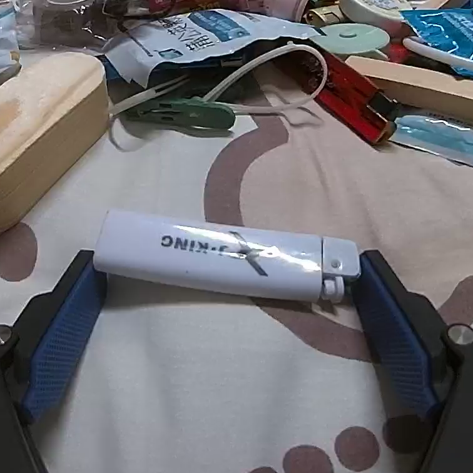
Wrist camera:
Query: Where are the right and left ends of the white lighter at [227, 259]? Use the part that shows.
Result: [359, 274] and [97, 236]
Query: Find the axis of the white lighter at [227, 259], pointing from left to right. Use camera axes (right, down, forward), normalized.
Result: x=0.99, y=0.14, z=0.03
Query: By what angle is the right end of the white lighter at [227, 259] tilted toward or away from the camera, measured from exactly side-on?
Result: 1° away
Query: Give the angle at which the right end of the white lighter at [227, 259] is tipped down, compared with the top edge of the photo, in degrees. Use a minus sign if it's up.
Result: 8
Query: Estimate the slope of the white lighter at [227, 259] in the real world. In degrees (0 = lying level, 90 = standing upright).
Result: 3°
